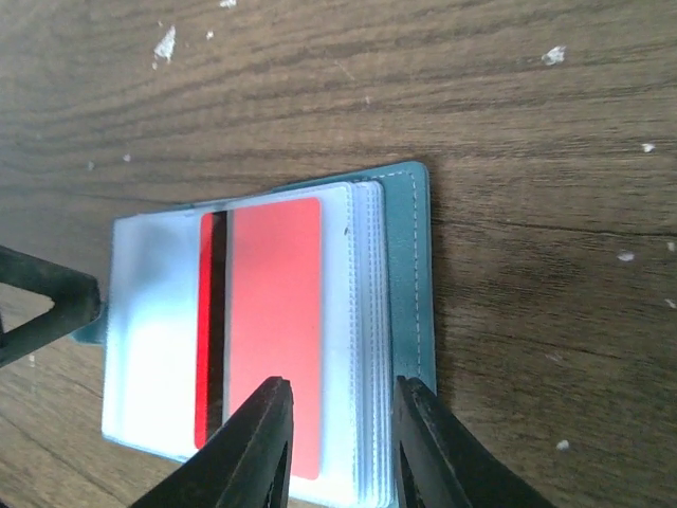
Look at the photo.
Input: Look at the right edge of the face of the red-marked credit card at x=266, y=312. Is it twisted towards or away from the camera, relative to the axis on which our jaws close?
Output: Towards the camera
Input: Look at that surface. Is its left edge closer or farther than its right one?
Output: Farther
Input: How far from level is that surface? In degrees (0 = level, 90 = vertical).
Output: 1°
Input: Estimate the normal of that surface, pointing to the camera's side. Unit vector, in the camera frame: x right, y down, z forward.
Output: [-0.51, -0.09, -0.86]
